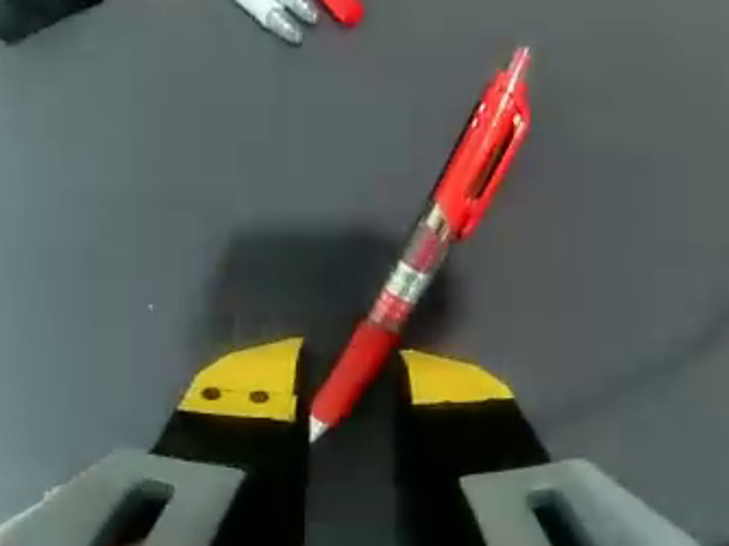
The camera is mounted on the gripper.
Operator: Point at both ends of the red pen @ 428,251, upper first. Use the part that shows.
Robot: 533,52 and 306,438
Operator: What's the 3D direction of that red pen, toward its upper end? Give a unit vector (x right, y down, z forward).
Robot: x=0.49, y=-0.84, z=-0.25
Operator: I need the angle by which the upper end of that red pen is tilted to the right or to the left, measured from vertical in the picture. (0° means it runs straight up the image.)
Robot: 30° right
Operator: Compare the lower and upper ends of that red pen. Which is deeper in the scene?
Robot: Lower
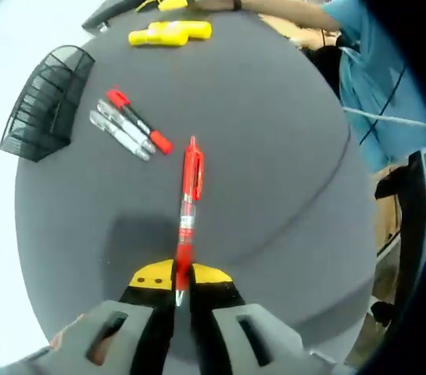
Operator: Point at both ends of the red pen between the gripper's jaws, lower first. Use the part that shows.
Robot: 178,306 and 195,136
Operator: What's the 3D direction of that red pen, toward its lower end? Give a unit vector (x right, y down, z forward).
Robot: x=-0.06, y=0.98, z=-0.18
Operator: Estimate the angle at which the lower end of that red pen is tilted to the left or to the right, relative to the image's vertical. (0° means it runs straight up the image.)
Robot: 5° left
